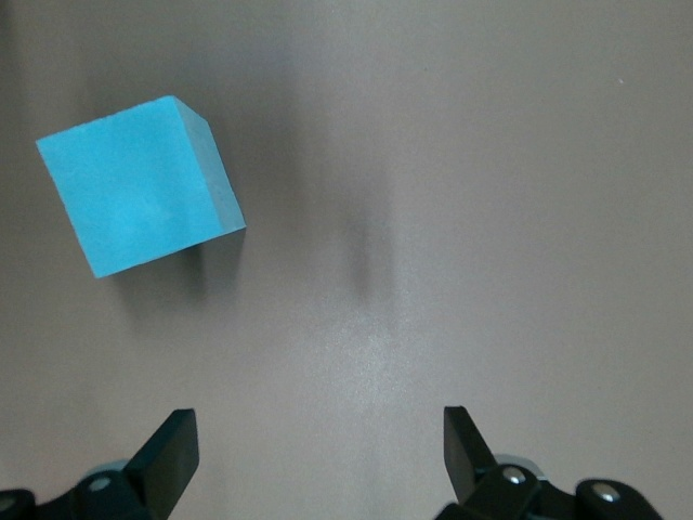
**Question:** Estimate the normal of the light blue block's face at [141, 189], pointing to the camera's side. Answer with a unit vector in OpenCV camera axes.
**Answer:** [0.11, 0.11, -0.99]

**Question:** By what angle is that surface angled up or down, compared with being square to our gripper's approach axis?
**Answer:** 0 degrees

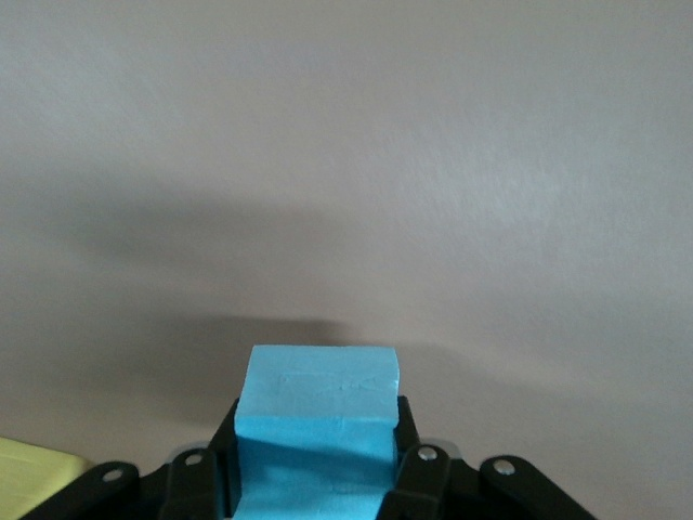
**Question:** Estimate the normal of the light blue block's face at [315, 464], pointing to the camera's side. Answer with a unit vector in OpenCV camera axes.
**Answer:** [0.03, 0.23, -0.97]

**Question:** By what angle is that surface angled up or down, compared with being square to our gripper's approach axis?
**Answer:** down by 7 degrees

